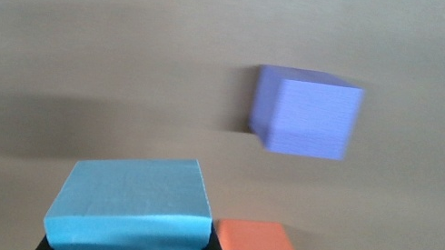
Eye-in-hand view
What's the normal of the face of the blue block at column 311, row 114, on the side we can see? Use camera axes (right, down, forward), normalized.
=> (0.14, 0.35, -0.92)
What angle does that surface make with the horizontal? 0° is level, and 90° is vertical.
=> 1°
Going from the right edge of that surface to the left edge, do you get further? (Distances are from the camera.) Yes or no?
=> no
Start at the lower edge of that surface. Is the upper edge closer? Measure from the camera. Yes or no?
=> yes
